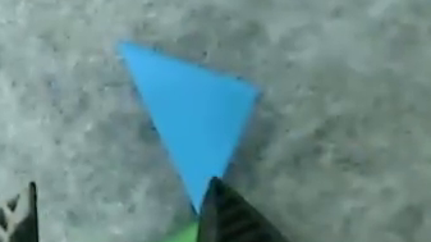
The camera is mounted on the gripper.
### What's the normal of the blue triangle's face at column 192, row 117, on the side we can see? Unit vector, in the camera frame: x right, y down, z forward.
(0.07, 0.11, -0.99)

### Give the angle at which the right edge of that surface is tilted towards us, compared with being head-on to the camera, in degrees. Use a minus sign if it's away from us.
-2

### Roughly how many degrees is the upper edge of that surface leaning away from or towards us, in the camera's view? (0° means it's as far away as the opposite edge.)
Towards by 6°

